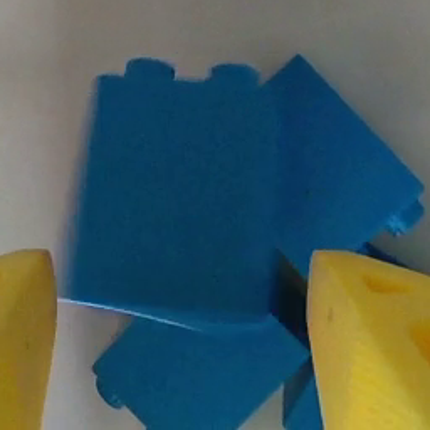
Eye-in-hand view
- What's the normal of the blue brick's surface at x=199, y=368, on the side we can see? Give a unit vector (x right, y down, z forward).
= x=-0.11, y=0.24, z=-0.97
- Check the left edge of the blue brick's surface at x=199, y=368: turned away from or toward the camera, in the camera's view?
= Away.
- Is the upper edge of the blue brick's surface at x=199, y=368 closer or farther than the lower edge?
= Closer.
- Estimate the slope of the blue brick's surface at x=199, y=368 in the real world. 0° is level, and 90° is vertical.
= 2 degrees.
